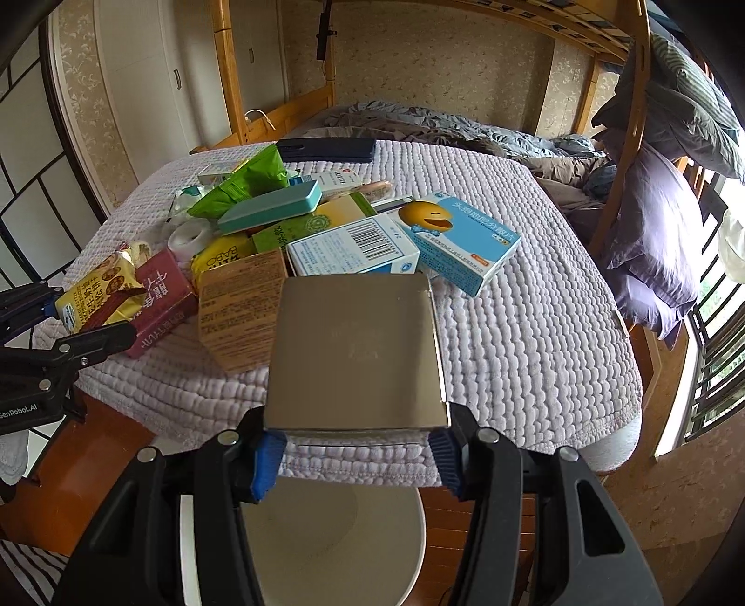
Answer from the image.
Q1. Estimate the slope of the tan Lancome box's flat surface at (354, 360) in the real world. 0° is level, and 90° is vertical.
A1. 5°

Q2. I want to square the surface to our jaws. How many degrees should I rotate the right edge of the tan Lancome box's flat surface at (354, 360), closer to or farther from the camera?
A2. turn it 2° farther from the camera

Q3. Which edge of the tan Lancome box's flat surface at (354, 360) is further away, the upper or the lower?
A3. upper

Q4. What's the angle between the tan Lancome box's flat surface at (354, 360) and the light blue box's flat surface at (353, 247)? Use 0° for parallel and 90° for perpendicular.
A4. 3°

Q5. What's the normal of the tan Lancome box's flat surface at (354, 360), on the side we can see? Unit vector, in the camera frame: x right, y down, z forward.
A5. (0.02, -0.53, -0.85)

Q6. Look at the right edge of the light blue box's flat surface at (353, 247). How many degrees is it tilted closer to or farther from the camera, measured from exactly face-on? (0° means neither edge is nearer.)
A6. 1° farther

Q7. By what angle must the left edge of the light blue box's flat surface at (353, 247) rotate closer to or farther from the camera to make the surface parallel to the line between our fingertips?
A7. turn it 2° farther from the camera

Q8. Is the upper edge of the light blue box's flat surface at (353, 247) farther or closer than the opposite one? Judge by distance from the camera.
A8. farther

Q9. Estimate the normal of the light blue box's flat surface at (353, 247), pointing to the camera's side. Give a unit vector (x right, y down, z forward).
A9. (0.07, -0.55, -0.83)

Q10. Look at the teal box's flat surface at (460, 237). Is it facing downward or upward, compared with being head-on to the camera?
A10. up

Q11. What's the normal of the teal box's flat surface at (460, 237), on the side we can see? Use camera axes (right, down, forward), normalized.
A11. (0.06, -0.62, -0.78)

